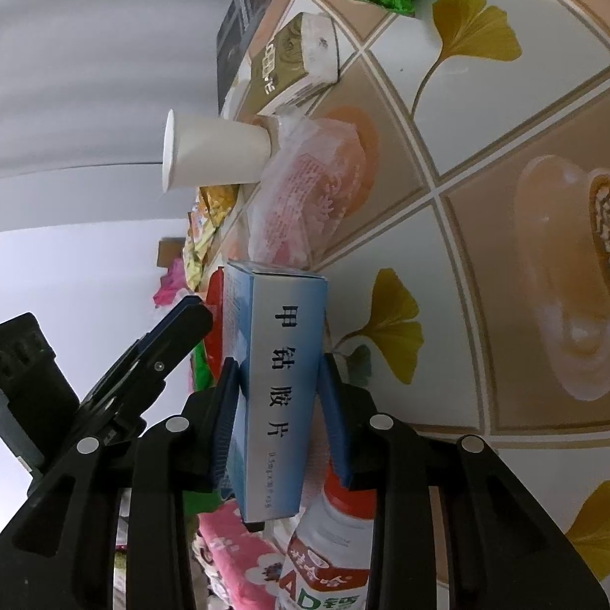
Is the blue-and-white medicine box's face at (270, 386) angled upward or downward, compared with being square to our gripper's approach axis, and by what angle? Up by 9 degrees.
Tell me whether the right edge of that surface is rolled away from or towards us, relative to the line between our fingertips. Away.
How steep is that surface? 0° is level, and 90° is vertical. 74 degrees.
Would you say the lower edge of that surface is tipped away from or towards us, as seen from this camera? Away.
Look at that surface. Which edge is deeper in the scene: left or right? Right.
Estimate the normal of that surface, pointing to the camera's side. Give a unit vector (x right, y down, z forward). x=0.26, y=0.13, z=-0.96
